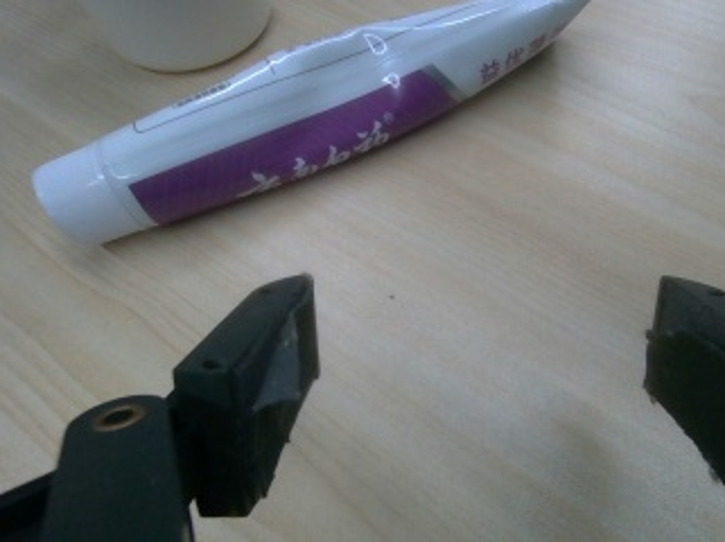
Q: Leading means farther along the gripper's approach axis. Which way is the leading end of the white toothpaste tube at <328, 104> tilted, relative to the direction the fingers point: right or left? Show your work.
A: Ends: right <586, 3>; left <50, 215>
Axis, left to right (right, down, forward): x=0.90, y=-0.43, z=0.04
Fingers: x=0.14, y=-0.30, z=0.95
Result: right
